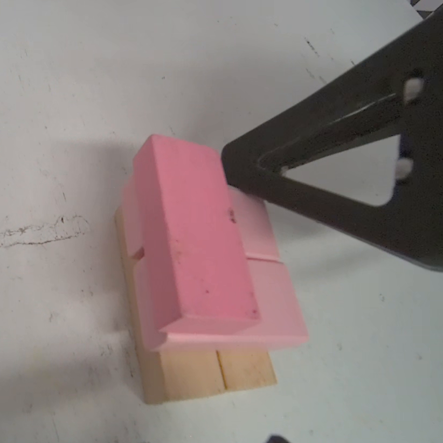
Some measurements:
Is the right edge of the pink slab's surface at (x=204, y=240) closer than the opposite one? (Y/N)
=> N
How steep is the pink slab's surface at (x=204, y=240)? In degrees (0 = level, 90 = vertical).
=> 1°
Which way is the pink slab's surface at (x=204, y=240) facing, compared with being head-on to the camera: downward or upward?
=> Up
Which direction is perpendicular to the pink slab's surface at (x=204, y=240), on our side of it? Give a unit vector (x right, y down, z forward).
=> [0.62, -0.47, -0.63]
